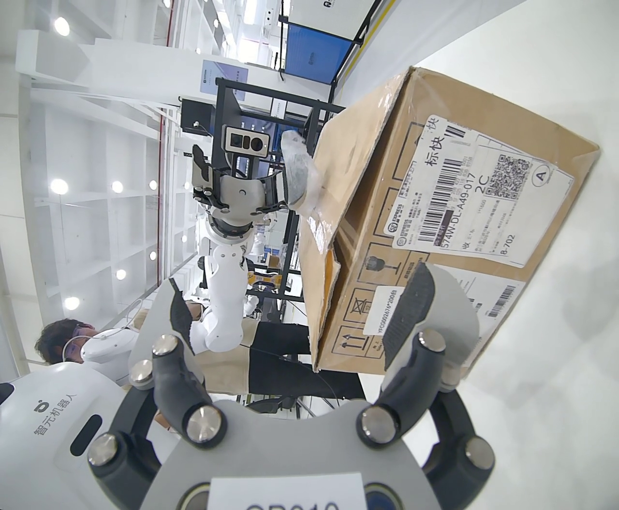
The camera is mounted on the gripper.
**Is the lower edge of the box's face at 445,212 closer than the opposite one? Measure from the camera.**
No.

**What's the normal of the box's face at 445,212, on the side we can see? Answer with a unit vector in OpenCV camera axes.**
x=0.07, y=0.42, z=-0.90

